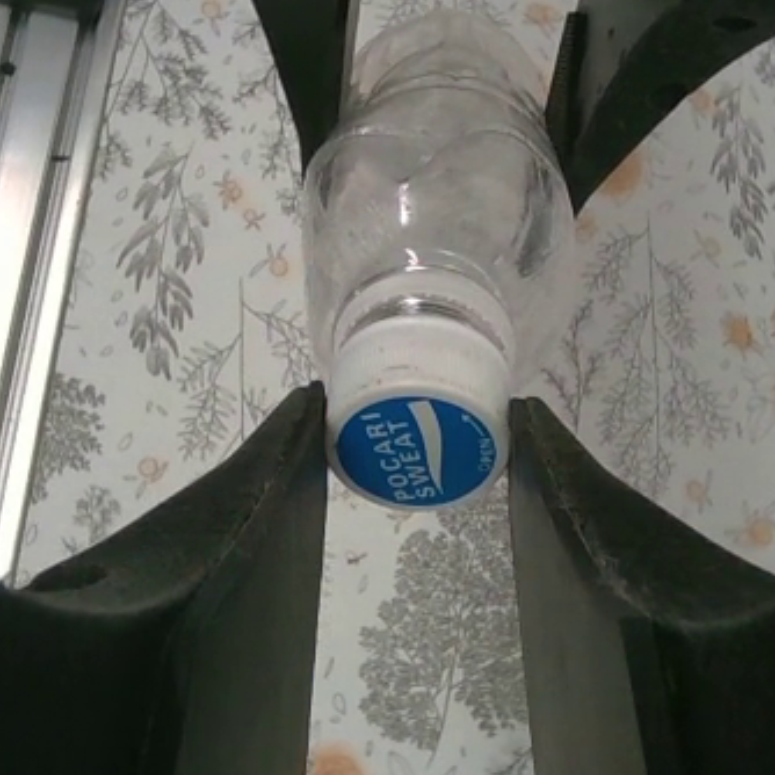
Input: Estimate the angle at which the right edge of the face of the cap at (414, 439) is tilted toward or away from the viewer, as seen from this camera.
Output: 3 degrees toward
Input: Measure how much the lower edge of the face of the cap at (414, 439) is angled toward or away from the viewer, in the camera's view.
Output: 36 degrees away
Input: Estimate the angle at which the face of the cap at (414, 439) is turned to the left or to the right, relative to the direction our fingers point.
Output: 1 degree left
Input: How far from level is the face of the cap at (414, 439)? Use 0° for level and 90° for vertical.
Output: 46 degrees
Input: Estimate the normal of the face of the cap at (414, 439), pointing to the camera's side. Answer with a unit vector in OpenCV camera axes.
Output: x=-0.06, y=0.53, z=-0.84
